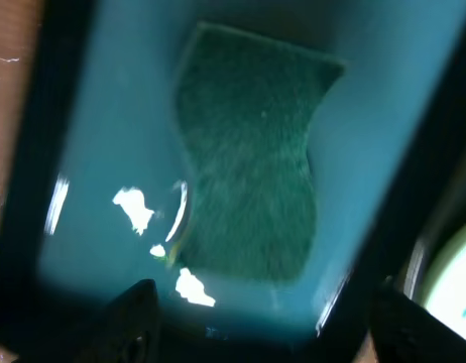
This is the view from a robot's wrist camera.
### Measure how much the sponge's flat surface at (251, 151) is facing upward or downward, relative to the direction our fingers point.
Up by 8°.

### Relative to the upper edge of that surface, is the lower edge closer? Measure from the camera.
No.

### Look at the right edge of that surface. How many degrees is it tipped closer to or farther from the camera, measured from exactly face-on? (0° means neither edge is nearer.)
Farther by 7°.

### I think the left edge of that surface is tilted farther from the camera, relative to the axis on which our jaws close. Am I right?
No.

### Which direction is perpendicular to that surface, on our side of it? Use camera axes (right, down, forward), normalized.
(0.07, 0.30, -0.95)

